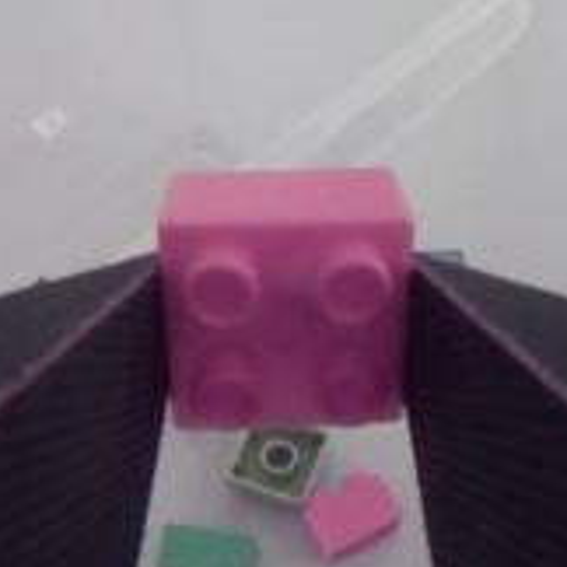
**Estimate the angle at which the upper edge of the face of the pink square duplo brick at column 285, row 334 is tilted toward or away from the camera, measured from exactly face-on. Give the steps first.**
Normal (right, down, forward): (0.02, 0.38, -0.92)
Result: 26° toward the camera

